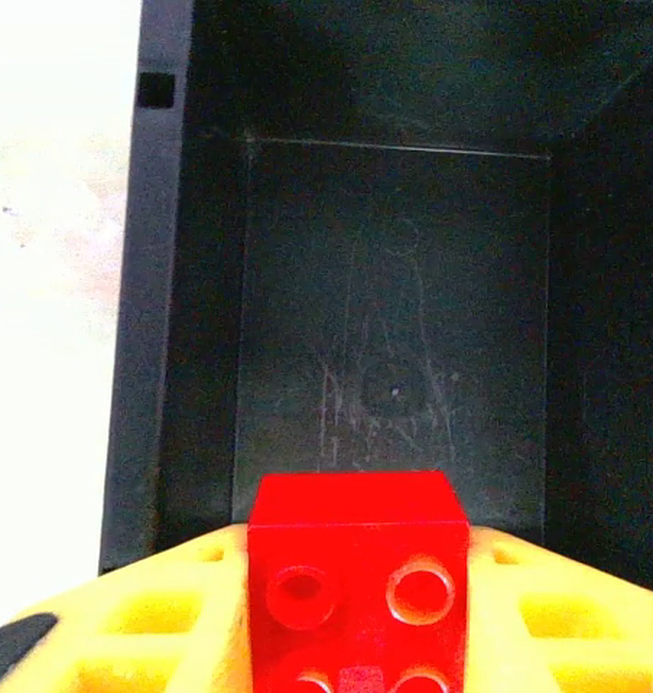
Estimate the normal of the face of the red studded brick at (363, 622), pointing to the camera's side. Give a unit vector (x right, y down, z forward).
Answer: x=0.01, y=0.10, z=-0.99
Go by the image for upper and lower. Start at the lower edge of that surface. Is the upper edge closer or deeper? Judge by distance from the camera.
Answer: closer
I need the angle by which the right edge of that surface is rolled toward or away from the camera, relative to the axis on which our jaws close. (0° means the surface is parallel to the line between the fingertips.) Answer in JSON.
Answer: {"direction": "away", "degrees": 4}
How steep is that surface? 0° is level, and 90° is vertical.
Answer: 9°
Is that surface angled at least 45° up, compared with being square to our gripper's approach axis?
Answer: no
